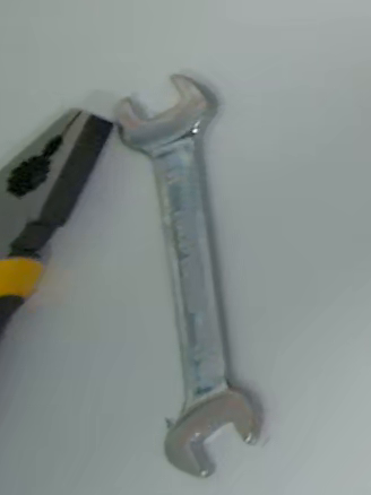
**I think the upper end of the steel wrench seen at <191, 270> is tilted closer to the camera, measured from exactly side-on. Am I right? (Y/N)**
N

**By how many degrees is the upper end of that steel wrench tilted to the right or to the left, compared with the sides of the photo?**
Left by 9 deg.

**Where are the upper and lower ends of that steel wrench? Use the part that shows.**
<162, 76> and <221, 470>

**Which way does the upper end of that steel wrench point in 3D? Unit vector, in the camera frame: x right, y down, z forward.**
[-0.17, -0.92, 0.34]

